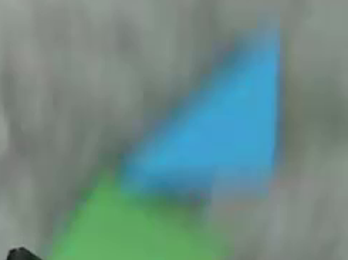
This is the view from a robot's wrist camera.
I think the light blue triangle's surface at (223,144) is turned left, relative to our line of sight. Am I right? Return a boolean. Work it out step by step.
Normal (right, down, forward): [0.33, 0.18, -0.93]
Result: false
